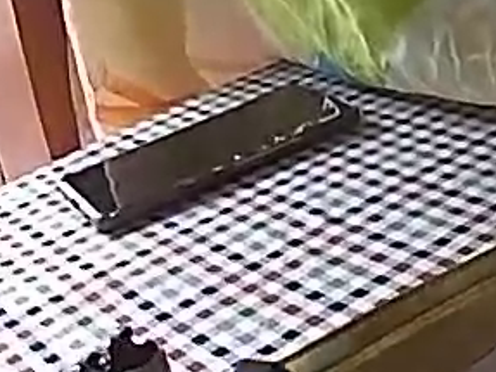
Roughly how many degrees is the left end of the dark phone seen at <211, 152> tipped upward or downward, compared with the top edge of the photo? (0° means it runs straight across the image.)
Downward by 24 degrees
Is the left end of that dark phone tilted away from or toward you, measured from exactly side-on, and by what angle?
Toward me by 23 degrees
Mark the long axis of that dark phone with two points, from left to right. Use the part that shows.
<78, 213> and <345, 93>
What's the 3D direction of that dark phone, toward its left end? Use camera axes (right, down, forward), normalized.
[-0.83, 0.39, -0.39]
